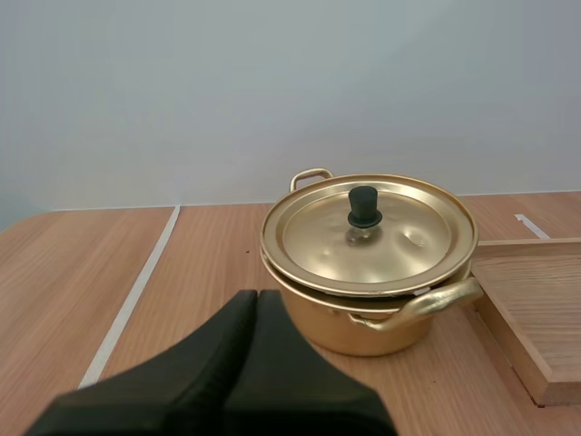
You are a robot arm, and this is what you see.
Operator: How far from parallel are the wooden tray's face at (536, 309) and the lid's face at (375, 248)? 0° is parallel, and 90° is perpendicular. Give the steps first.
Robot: Normal (right, down, forward): x=-0.05, y=-0.86, z=-0.50
Other normal: x=-0.14, y=-0.83, z=-0.54
Result: 6 degrees.
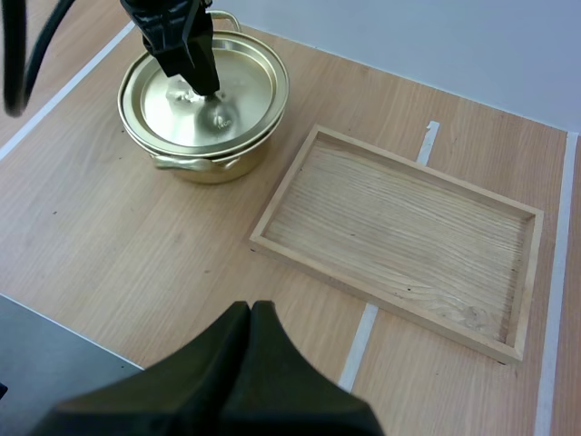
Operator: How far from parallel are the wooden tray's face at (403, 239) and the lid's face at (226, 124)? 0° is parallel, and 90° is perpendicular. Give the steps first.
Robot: Normal (right, down, forward): x=0.02, y=-0.44, z=-0.90
Other normal: x=0.01, y=-0.45, z=-0.89
Result: 1 degree.
